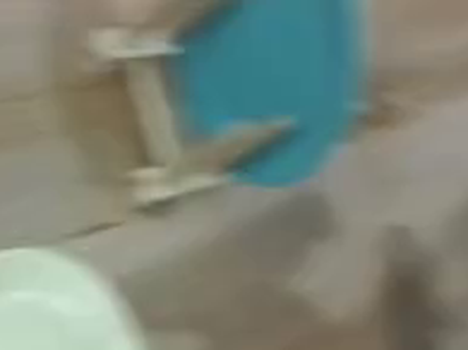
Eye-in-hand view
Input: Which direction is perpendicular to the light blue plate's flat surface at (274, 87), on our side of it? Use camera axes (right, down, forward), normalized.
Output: (-0.75, 0.13, -0.64)
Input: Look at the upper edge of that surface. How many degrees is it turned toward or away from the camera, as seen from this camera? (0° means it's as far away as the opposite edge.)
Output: 7° toward
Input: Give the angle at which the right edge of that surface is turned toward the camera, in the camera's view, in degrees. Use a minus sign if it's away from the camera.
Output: 47
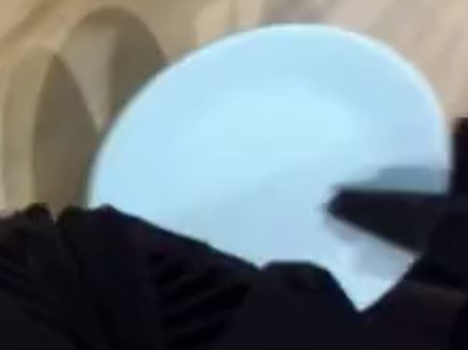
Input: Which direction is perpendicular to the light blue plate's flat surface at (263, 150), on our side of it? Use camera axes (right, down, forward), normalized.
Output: (0.46, 0.38, -0.81)
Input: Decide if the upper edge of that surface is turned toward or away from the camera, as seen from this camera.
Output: toward
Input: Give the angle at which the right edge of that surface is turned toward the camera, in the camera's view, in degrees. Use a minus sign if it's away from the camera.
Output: -31
